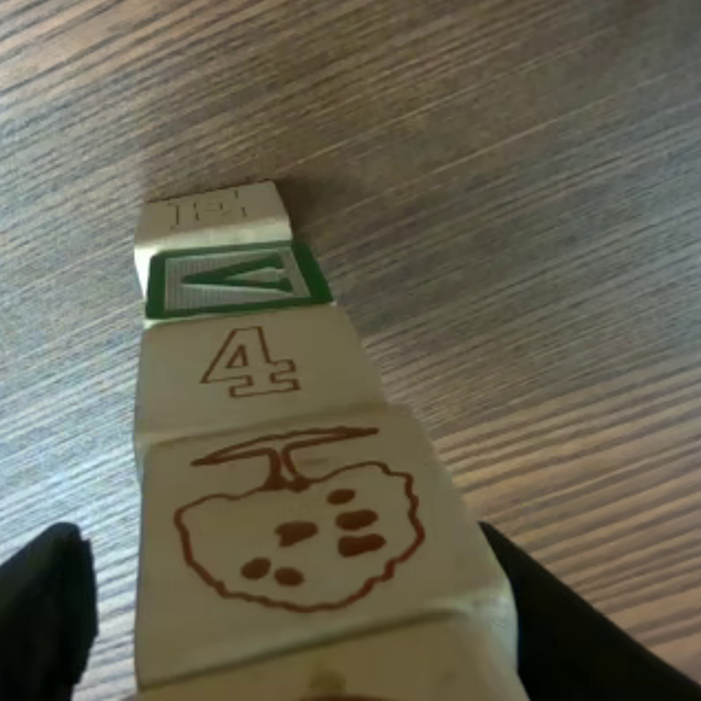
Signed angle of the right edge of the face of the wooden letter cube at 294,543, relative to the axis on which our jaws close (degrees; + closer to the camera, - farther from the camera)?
5
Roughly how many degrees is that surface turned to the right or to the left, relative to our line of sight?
left by 5°
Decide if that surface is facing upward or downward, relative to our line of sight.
up
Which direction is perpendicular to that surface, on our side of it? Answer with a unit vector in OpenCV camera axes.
(-0.02, -0.83, -0.55)
